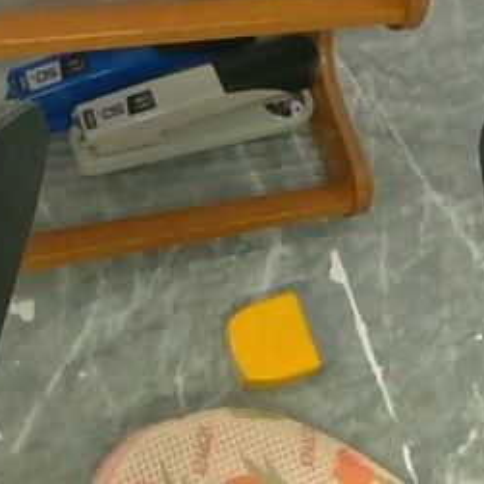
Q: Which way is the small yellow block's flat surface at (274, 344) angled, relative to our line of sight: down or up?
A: Up
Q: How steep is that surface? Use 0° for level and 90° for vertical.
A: 7 degrees
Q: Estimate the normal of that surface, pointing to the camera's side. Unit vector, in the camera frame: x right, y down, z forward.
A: x=0.08, y=-0.36, z=-0.93
